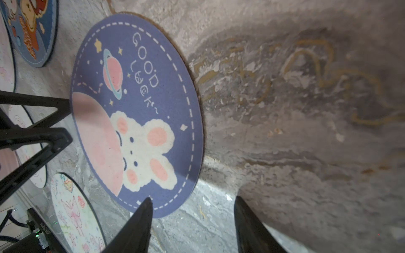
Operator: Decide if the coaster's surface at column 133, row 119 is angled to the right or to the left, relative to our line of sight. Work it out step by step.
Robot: Normal (right, down, forward): x=-0.41, y=0.21, z=-0.89
Result: left
